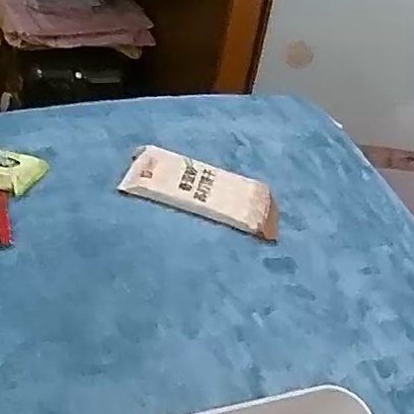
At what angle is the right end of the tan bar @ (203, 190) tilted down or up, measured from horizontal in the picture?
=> Down by 20 degrees
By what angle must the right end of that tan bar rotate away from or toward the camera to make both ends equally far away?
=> Turn it away from the camera by 4 degrees
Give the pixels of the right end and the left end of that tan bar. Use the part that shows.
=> (282, 221) and (124, 163)
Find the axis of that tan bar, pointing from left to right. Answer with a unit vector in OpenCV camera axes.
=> x=0.94, y=0.33, z=-0.06
